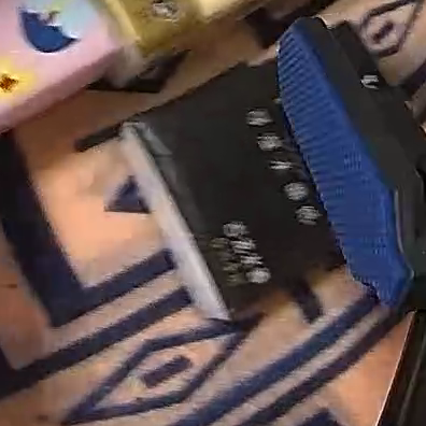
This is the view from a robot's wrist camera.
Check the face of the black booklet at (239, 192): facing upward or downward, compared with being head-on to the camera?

upward

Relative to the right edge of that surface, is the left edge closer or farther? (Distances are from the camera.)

closer

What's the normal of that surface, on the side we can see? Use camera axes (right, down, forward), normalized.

[0.29, -0.15, -0.94]

